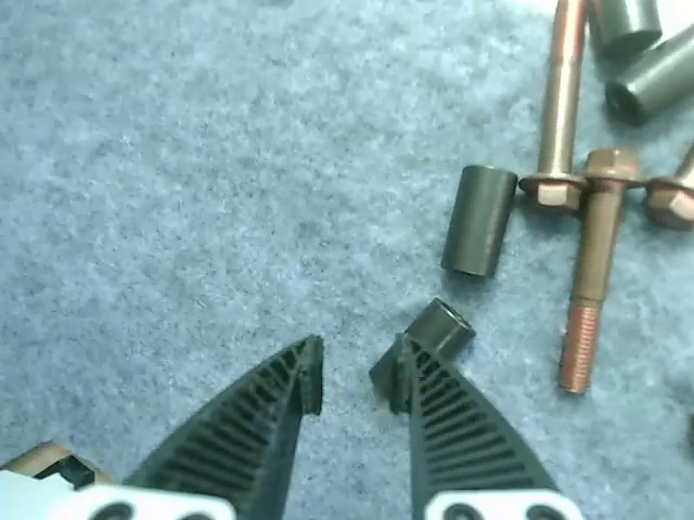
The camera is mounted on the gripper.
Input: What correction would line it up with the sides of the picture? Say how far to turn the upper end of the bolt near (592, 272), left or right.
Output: Turn it 10° left
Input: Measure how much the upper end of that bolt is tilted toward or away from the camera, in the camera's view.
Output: 1° toward
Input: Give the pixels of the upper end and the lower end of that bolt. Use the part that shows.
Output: (615, 148) and (570, 392)
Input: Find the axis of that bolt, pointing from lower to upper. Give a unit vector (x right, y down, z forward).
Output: [0.15, -0.99, -0.07]
